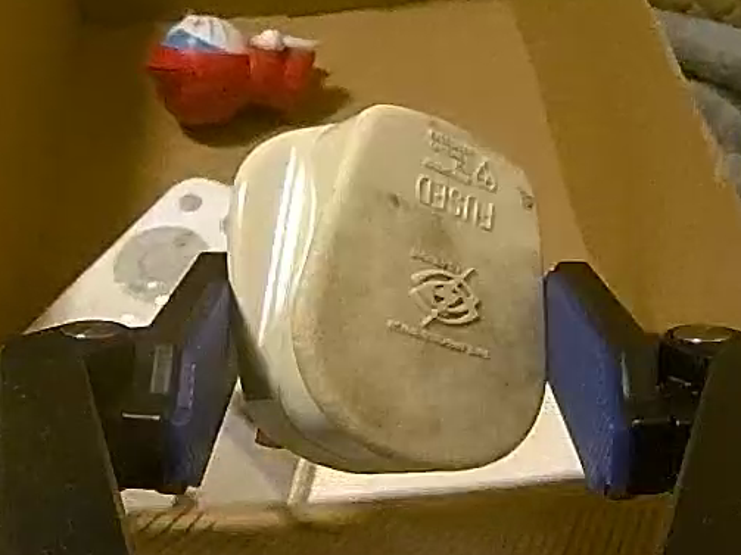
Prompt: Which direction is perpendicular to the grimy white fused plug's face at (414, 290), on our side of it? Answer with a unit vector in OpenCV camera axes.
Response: (0.53, -0.23, -0.82)

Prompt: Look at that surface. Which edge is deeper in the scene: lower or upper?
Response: The upper edge.

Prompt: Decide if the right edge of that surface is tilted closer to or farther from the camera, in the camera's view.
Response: Farther from the camera.

